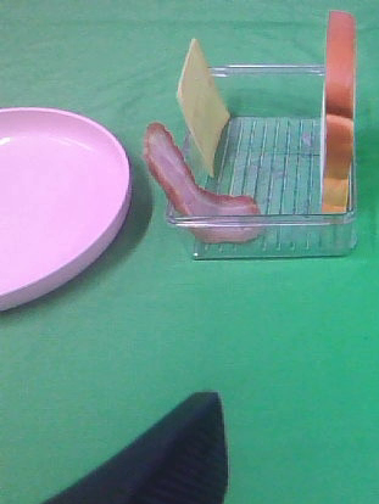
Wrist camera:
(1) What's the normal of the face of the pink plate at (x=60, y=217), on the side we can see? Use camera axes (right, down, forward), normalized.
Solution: (-0.21, -0.64, -0.74)
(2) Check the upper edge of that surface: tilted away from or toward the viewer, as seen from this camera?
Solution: away
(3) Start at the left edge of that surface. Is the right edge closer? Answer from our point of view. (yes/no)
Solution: yes
